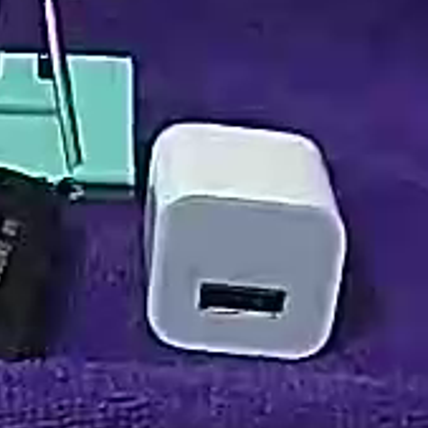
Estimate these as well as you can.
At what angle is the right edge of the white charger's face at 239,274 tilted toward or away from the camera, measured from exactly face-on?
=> away by 5°
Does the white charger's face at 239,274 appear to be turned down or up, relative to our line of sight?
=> down
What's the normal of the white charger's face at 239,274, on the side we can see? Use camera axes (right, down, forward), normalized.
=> x=0.07, y=0.40, z=-0.91
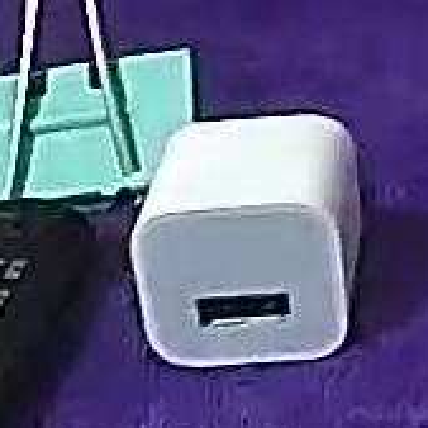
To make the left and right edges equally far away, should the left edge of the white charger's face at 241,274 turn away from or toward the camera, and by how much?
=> turn it toward the camera by 7°
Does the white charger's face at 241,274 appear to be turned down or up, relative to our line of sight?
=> down
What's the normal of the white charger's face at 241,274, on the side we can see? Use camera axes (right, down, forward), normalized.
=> x=-0.13, y=0.44, z=-0.89
